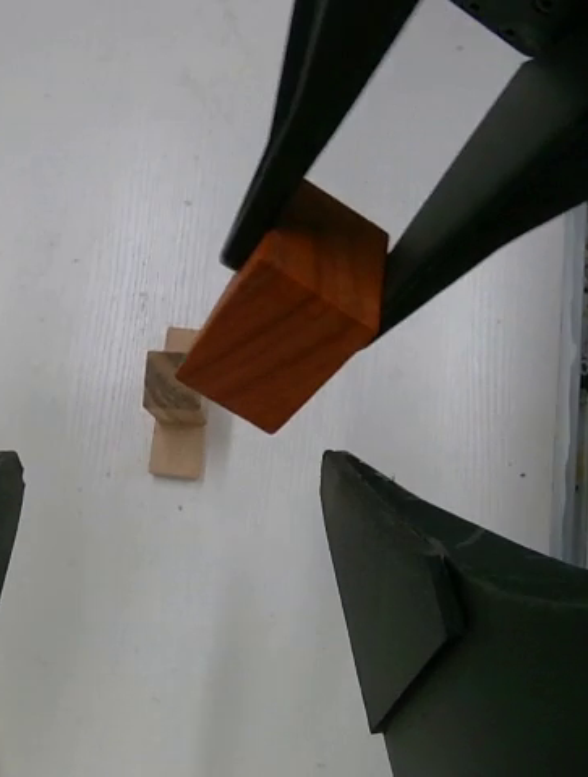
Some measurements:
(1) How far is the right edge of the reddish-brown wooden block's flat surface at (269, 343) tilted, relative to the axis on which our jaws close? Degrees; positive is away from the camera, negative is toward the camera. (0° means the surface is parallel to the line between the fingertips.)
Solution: -17
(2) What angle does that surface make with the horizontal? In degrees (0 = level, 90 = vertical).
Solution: 51°
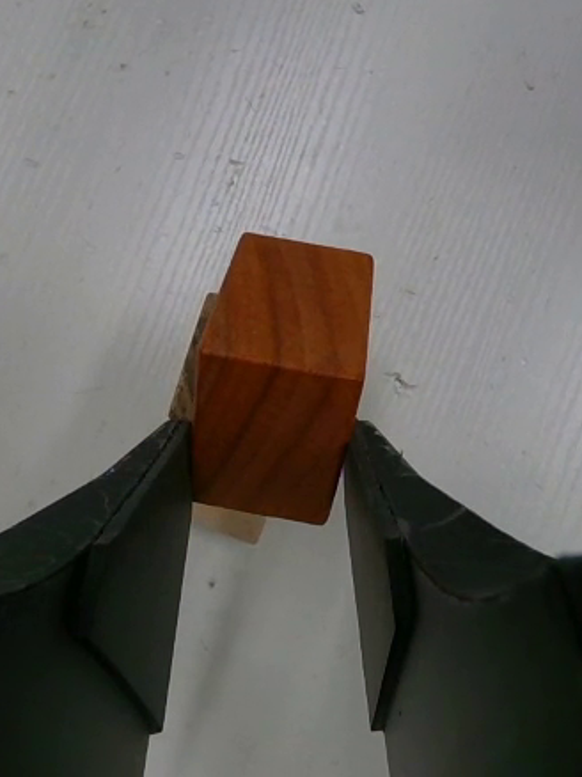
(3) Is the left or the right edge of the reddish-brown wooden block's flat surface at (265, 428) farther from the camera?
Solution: Left
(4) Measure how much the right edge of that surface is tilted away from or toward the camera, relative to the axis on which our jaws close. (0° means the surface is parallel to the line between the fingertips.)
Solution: Toward by 7°
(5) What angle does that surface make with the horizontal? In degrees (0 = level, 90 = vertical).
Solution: 43°
